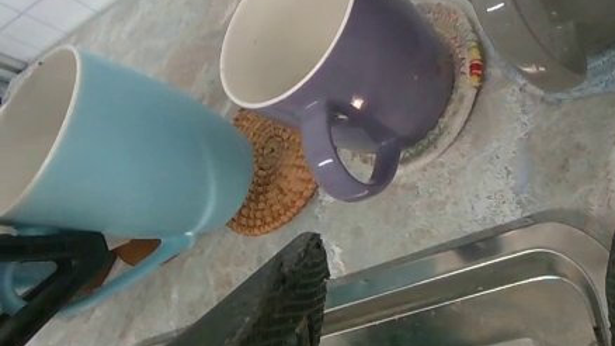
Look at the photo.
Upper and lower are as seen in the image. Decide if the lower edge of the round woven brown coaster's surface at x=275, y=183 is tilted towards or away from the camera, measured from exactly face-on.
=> Towards the camera
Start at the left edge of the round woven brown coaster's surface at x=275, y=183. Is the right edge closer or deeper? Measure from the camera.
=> Closer
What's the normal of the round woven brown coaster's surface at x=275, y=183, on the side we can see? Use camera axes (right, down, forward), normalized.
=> [-0.71, -0.29, -0.64]
